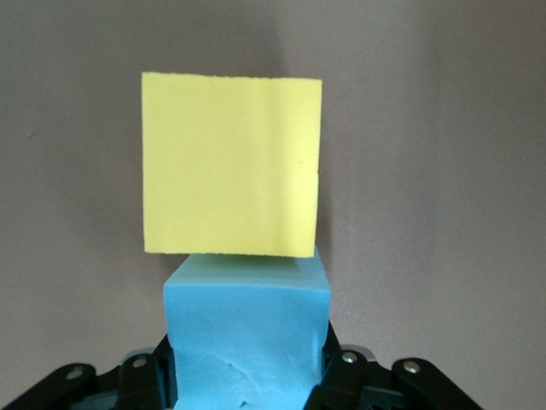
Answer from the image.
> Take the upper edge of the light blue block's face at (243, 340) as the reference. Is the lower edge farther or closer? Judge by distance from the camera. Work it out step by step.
Normal (right, down, forward): [0.00, 0.13, -0.99]
Result: farther
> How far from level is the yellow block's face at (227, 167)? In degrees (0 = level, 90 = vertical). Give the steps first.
Normal (right, down, forward): [0.05, 0.10, -0.99]
Up: [0.02, 0.11, -0.99]
Result: 2 degrees
